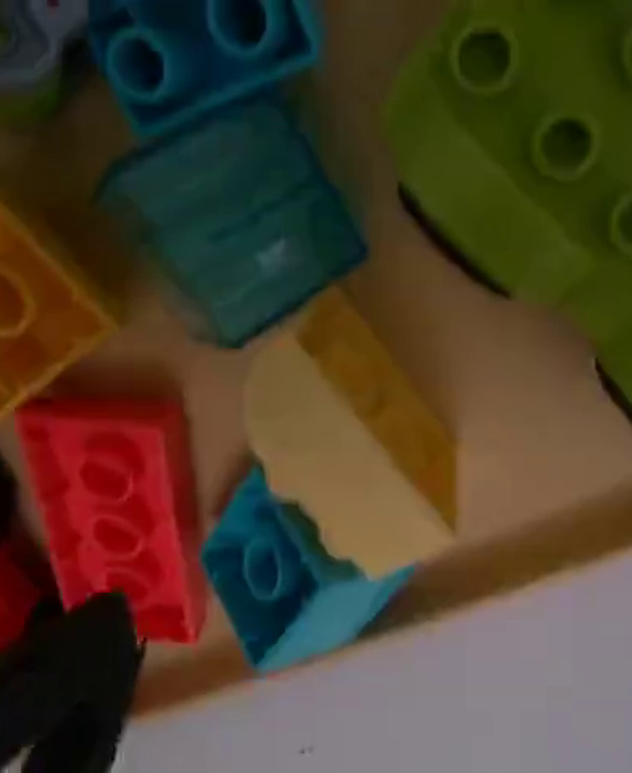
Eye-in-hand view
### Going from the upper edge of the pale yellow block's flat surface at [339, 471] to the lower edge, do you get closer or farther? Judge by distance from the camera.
Farther.

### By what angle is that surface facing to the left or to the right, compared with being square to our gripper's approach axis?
To the left by 3°.

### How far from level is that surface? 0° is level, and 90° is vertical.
3°.

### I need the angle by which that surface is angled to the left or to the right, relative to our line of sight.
To the left by 10°.

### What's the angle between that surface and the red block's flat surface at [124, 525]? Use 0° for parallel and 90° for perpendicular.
2°.

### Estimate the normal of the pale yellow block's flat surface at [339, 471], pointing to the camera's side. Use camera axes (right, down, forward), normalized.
[-0.18, 0.43, -0.89]

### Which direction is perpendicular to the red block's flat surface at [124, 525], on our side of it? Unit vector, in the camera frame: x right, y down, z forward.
[-0.14, 0.44, -0.89]

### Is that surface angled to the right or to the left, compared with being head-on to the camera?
To the left.

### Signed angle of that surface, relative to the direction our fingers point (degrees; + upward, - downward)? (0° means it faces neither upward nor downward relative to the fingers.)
0

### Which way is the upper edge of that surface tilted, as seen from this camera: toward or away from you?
Toward me.

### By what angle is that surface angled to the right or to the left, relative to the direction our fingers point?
To the left by 1°.

